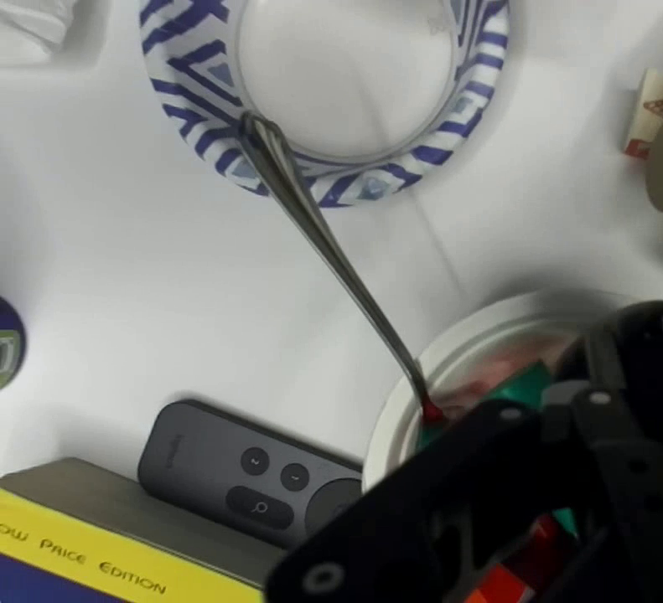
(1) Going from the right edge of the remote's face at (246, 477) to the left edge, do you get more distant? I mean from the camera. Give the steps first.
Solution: Normal (right, down, forward): [-0.31, -0.01, -0.95]
Result: Yes
